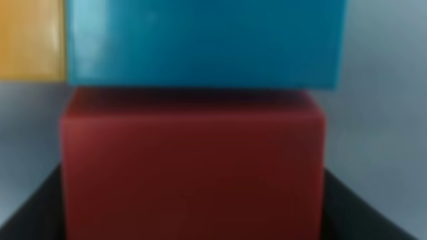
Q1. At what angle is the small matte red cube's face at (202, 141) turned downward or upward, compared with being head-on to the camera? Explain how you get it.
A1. Normal (right, down, forward): [0.13, 0.17, -0.98]
Result: Downward by 12°.

